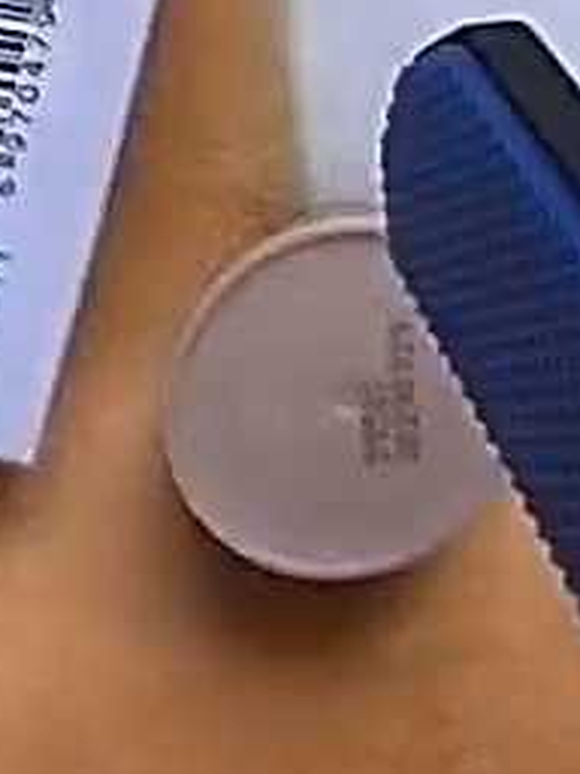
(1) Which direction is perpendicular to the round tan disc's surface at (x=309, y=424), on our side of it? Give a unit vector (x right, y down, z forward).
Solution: x=0.17, y=0.10, z=-0.98
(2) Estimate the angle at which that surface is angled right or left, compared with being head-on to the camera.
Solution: 10 deg right.
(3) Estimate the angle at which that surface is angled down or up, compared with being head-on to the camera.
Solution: 7 deg down.
